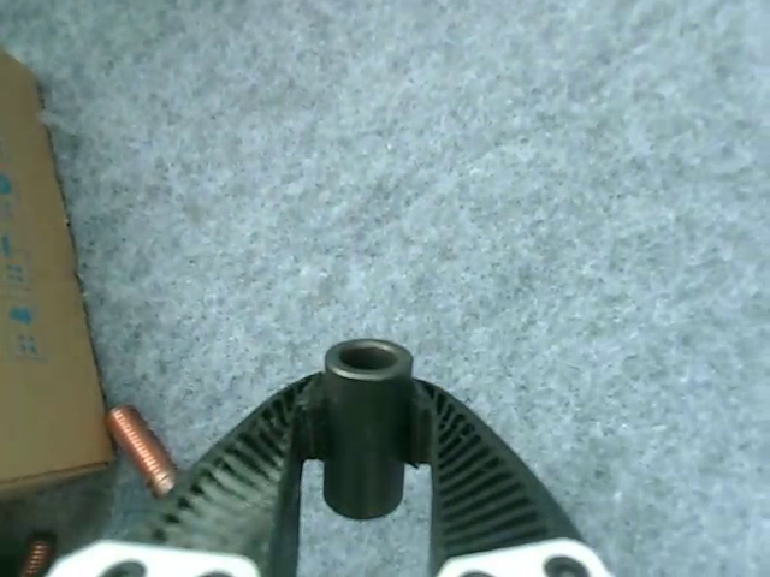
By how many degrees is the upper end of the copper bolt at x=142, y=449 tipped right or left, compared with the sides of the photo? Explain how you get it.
Ends: upper x=114, y=408; lower x=171, y=490
Result: 35 degrees left
